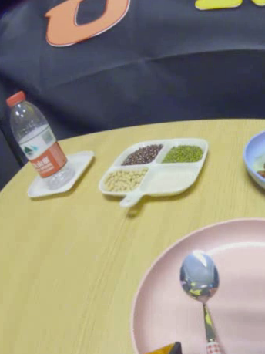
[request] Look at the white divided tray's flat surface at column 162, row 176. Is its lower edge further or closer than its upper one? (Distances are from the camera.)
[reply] Closer
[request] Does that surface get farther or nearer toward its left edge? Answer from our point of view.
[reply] Farther
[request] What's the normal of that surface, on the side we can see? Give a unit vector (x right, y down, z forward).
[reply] x=-0.30, y=-0.79, z=-0.54
